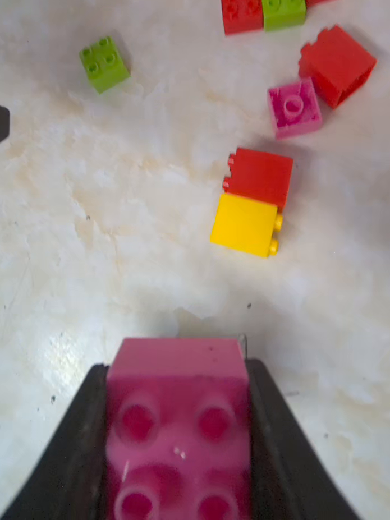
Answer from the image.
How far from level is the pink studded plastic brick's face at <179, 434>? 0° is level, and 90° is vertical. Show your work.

Normal (right, down, forward): [0.06, 0.05, -1.00]
Up: [-0.17, -0.05, -0.98]
Result: 14 deg.

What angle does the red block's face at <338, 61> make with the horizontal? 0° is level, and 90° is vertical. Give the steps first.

Normal (right, down, forward): [-0.21, -0.04, -0.98]
Up: [-0.17, -0.05, -0.98]
Result: 3 deg.

